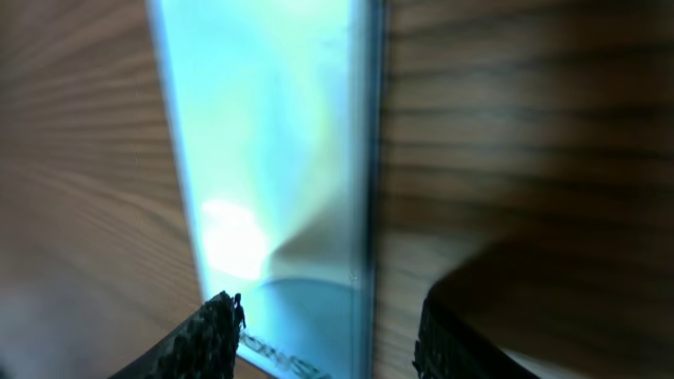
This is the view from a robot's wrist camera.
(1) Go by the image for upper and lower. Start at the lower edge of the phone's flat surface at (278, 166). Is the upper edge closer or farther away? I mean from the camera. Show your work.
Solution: Normal (right, down, forward): (-0.52, 0.30, -0.80)
Result: Closer.
